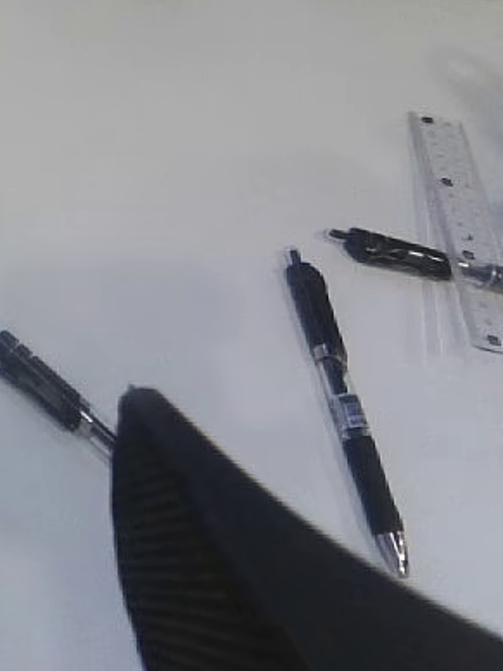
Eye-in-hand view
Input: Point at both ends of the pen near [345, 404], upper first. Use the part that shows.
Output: [294, 248] and [400, 577]
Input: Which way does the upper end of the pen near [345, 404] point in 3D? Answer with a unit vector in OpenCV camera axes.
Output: x=-0.21, y=-0.89, z=0.40
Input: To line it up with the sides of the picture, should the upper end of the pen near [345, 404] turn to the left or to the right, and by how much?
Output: turn it to the right by 18 degrees
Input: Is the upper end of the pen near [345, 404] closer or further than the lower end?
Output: further
